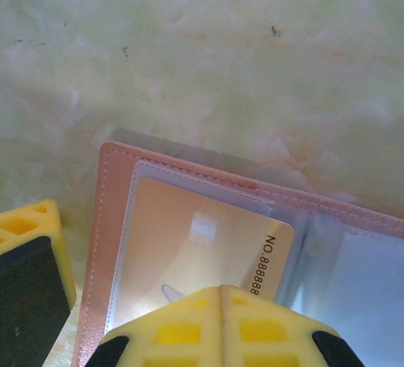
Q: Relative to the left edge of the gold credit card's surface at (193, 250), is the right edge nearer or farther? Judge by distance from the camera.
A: nearer
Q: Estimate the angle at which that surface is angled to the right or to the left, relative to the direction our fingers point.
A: 20 degrees to the left
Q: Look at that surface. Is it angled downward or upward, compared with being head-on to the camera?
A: downward
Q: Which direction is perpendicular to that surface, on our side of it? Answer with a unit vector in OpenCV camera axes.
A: x=-0.37, y=0.14, z=-0.92
